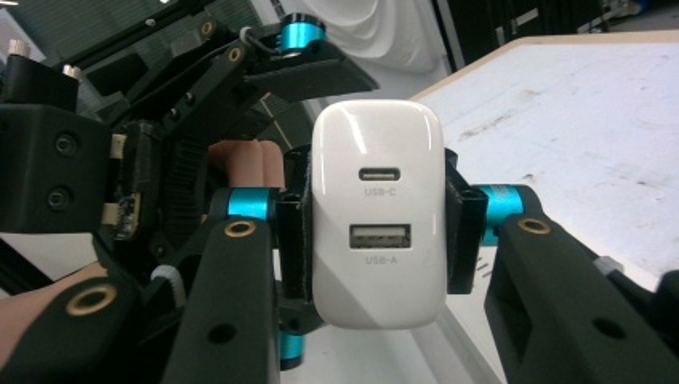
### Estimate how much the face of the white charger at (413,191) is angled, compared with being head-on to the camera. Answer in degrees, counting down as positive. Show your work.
Normal (right, down, forward): (-0.03, -0.07, -1.00)
Result: -4

